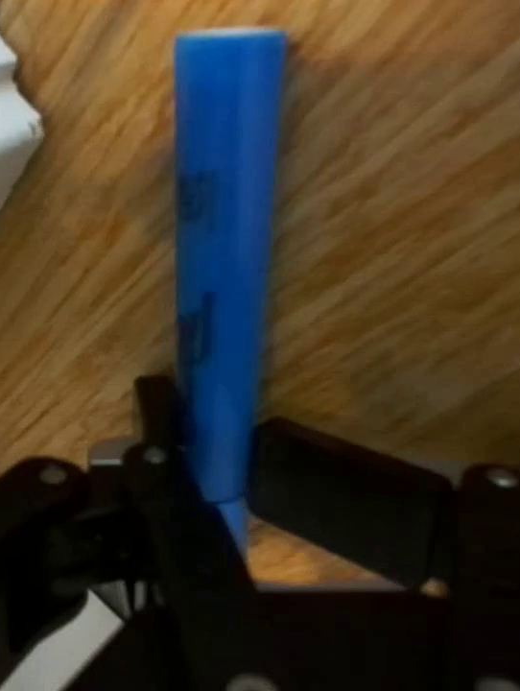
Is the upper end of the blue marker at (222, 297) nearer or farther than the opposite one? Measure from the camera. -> Nearer.
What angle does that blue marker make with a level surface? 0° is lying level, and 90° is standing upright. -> 2°.
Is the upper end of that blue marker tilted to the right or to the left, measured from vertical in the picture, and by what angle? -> Right by 1°.
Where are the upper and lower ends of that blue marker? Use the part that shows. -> (226, 29) and (218, 551)
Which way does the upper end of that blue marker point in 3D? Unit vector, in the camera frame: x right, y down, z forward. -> (0.04, -0.89, -0.45)
